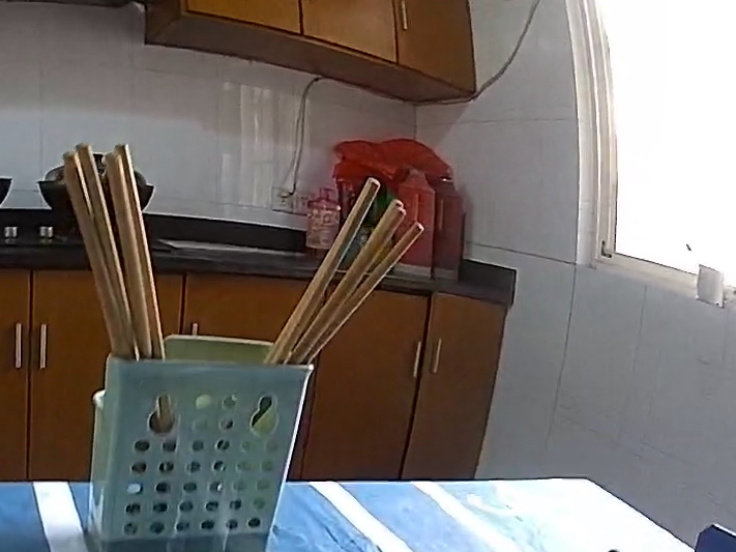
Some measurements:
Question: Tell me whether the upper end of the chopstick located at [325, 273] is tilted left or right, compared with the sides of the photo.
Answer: right

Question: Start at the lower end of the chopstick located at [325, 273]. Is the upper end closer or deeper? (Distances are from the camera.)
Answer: closer

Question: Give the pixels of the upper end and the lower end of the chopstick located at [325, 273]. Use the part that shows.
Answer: [374, 178] and [272, 367]

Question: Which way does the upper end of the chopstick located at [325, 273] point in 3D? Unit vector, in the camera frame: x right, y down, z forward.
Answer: [0.52, -0.85, -0.11]

